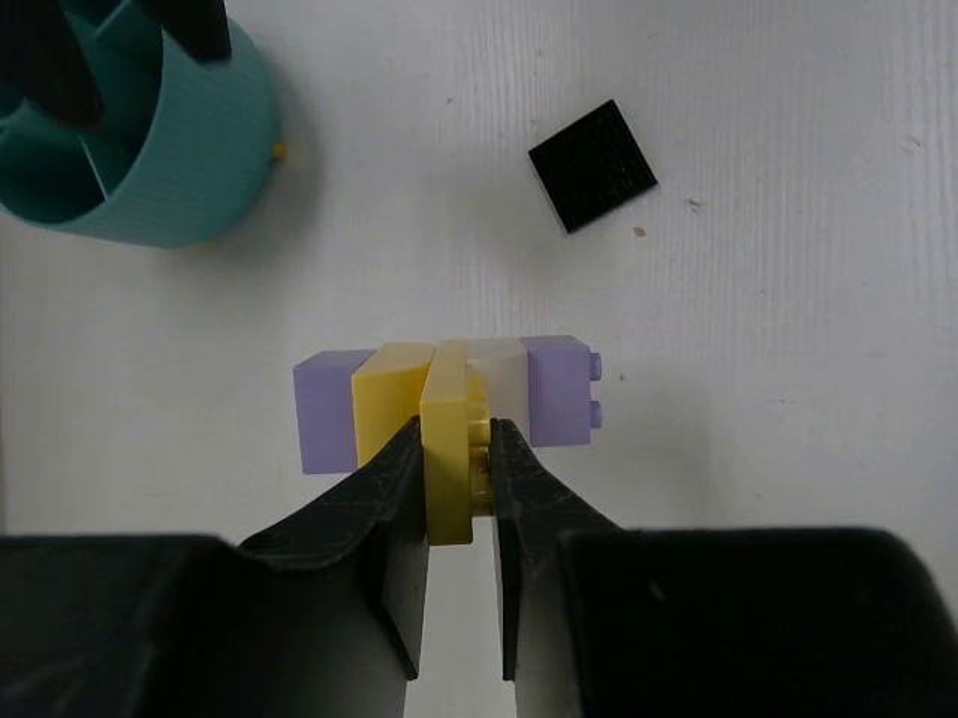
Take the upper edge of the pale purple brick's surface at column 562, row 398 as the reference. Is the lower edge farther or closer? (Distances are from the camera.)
Farther
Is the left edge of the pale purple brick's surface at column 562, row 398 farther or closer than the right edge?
Closer
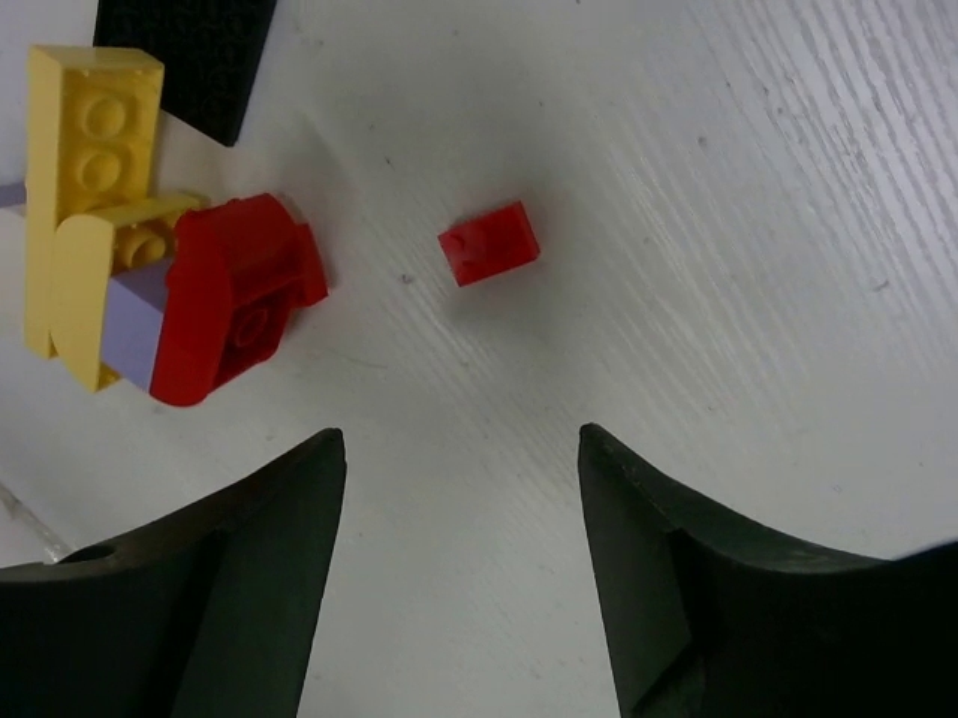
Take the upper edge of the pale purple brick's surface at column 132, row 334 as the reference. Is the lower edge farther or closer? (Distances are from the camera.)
Farther
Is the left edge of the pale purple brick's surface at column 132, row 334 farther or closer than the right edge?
Farther
